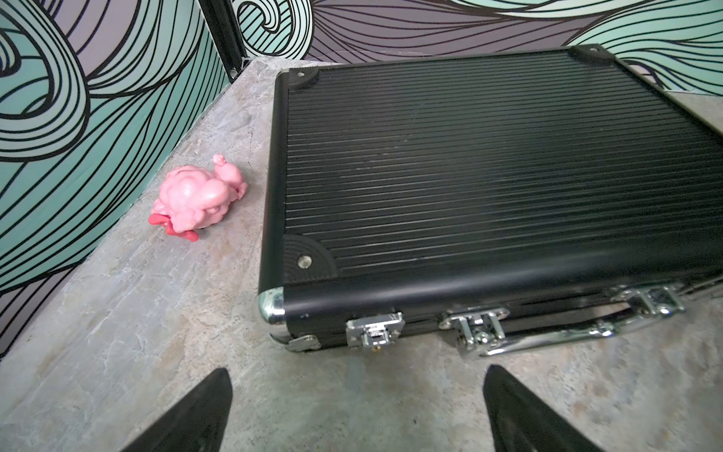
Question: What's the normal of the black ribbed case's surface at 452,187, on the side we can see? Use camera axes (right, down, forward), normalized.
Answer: [0.03, -0.57, -0.82]

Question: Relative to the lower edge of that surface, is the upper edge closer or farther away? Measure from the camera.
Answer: farther away

